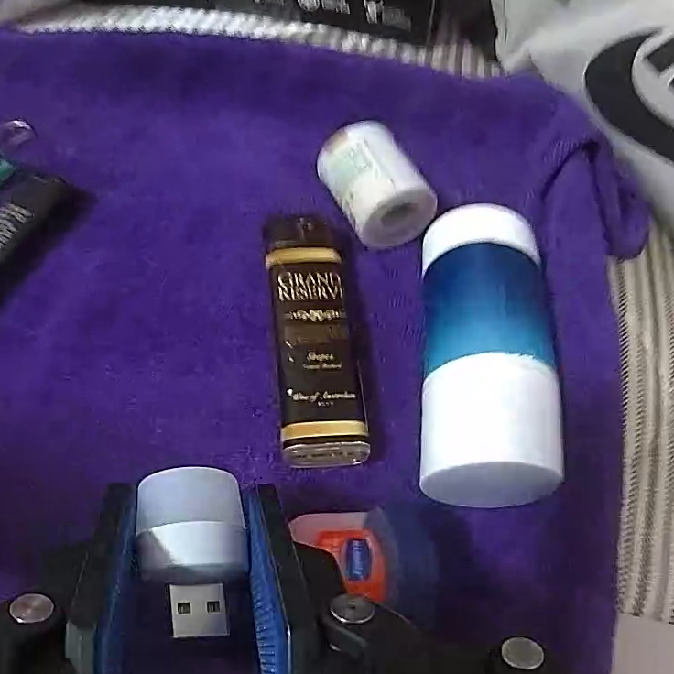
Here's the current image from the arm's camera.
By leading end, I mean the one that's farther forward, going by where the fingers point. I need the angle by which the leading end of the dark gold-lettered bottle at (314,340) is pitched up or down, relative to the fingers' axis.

46° up

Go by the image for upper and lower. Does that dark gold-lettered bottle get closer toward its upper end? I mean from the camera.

no

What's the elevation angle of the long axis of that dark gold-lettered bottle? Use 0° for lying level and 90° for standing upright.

2°

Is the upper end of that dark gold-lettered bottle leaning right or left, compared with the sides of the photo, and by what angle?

8° left

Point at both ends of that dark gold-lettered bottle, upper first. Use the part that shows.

(294,212) and (329,469)

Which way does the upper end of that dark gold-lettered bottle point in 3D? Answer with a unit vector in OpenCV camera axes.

[-0.14, -0.86, 0.50]

